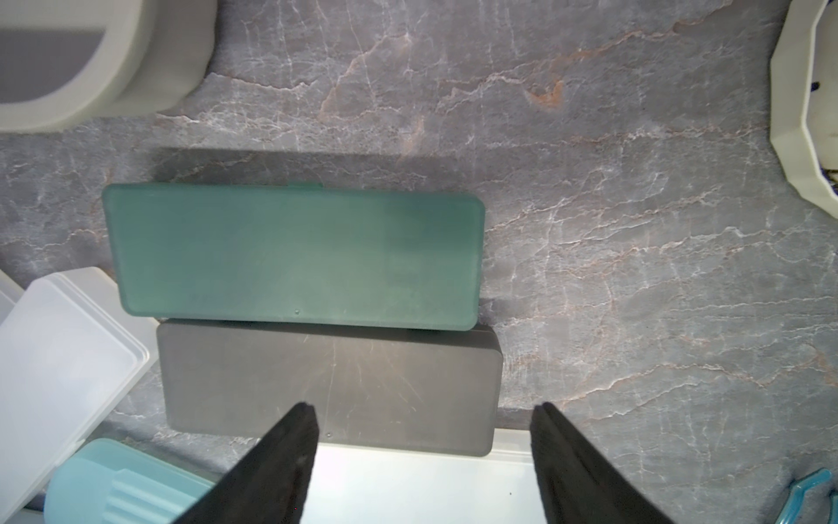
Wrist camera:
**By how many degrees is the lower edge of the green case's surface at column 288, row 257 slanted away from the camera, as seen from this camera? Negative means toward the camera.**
14

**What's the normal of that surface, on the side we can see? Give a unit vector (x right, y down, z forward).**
x=-0.01, y=0.23, z=-0.97

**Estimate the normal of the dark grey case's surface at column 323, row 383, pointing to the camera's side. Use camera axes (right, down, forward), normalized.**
x=-0.01, y=0.24, z=-0.97

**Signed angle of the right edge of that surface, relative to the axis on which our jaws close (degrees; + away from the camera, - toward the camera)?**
0

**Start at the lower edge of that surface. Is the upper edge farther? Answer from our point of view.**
no

